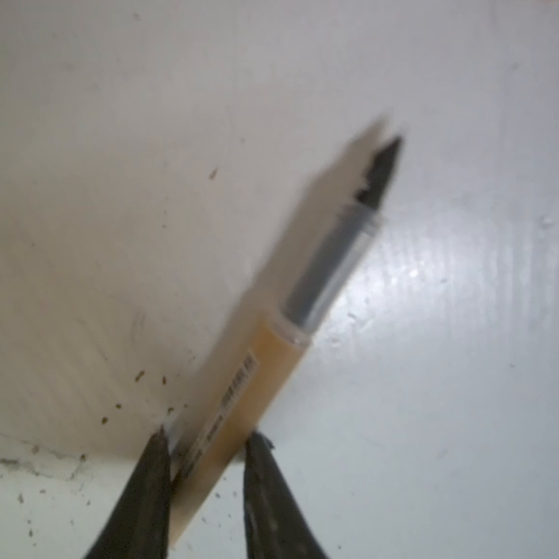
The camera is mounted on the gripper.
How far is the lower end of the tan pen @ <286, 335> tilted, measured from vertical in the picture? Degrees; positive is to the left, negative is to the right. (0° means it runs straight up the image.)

33

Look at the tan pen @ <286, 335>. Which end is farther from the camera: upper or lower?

The lower end

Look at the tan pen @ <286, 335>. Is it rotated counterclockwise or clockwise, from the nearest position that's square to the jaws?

Clockwise

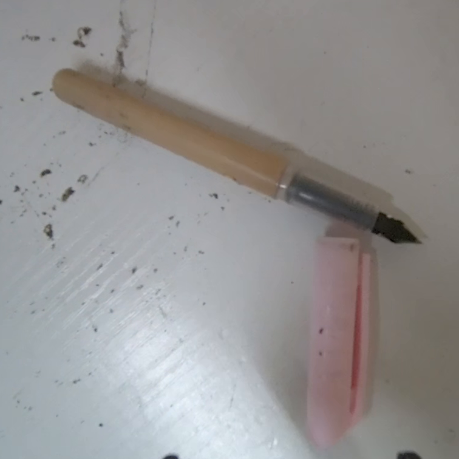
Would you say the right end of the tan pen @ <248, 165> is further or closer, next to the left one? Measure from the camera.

Closer

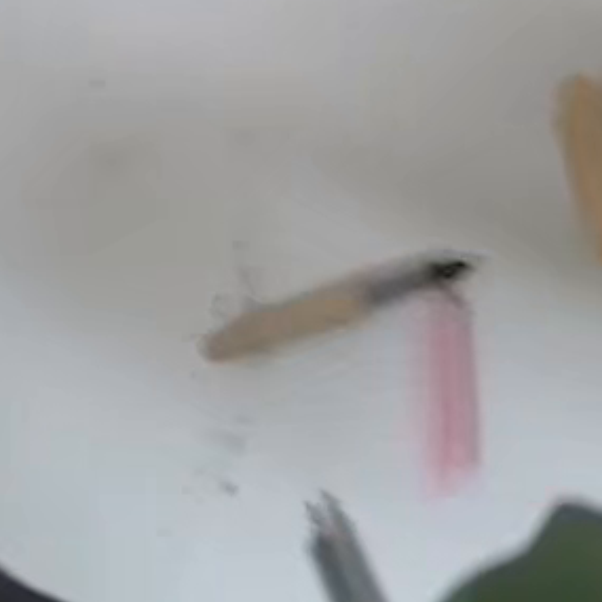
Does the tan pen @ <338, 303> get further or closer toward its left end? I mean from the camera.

Further

